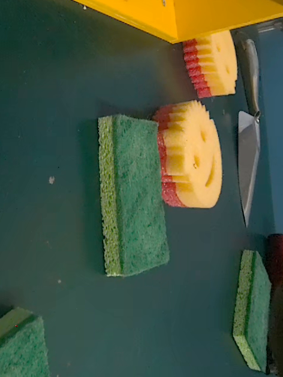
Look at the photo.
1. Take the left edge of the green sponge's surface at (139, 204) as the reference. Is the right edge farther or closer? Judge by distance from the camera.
farther
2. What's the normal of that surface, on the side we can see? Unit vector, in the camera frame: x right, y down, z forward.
[0.86, -0.04, -0.51]
